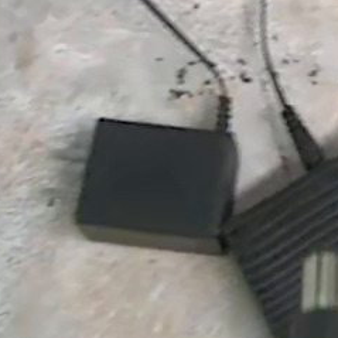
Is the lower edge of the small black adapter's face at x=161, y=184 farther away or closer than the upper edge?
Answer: Closer
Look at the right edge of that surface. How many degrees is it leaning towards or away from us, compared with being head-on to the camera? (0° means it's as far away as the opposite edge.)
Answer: 10° towards
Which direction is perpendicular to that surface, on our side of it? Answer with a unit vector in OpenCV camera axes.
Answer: (-0.17, -0.30, -0.94)
